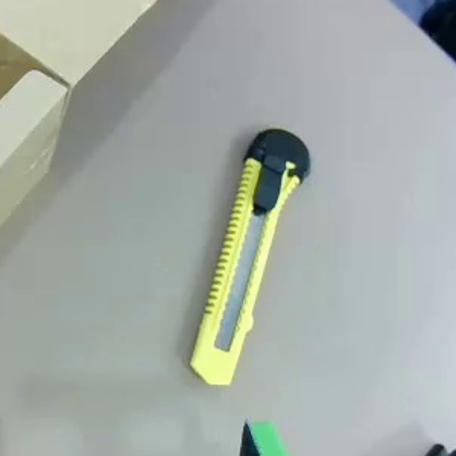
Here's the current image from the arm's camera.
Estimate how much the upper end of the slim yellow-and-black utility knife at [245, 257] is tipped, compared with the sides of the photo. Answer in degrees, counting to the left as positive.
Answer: -16
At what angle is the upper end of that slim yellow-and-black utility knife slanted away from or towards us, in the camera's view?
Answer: Away from us by 17°.
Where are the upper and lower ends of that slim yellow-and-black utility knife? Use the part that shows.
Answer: [280, 129] and [205, 383]
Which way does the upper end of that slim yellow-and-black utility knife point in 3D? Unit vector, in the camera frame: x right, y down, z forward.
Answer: (0.28, -0.91, 0.32)
